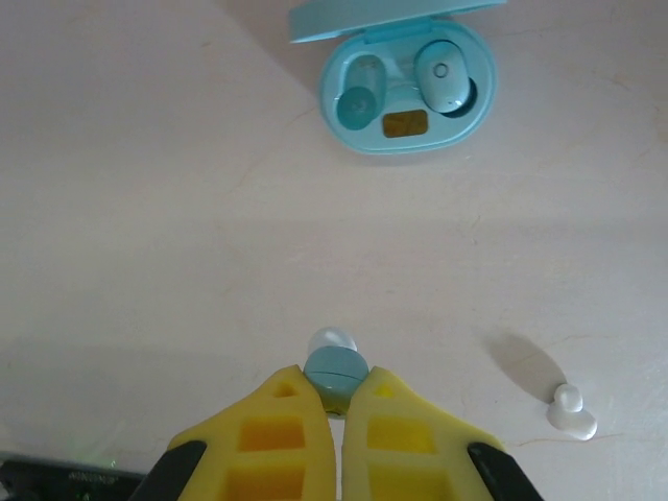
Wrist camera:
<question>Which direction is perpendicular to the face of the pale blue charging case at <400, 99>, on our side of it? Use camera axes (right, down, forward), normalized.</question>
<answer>x=-0.23, y=0.42, z=-0.88</answer>
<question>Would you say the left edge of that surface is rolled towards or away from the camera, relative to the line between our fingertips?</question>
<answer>away</answer>
